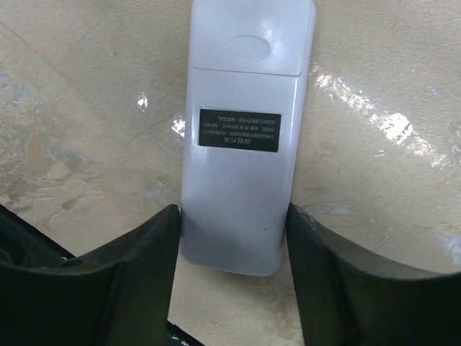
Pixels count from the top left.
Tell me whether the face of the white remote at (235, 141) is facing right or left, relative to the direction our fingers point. Left
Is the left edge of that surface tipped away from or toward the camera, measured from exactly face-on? Away
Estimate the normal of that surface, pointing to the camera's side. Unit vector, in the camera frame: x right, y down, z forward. (-0.16, 0.21, -0.97)
